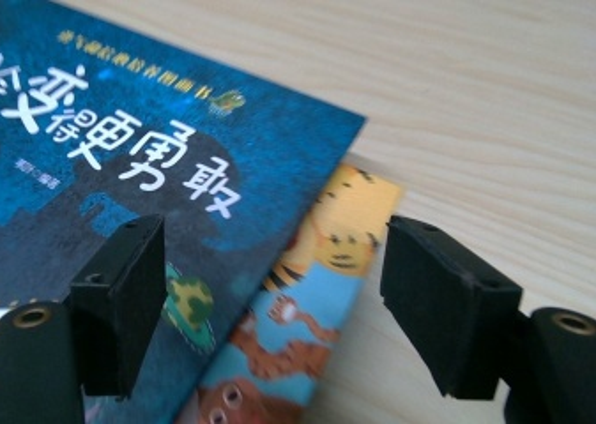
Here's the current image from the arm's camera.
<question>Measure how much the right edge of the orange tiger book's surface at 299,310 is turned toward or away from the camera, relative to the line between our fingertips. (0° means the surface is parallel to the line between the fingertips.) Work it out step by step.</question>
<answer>Normal (right, down, forward): [0.10, -0.53, -0.84]
Line between the fingertips: [0.99, 0.01, 0.16]
Result: 2 degrees toward the camera</answer>
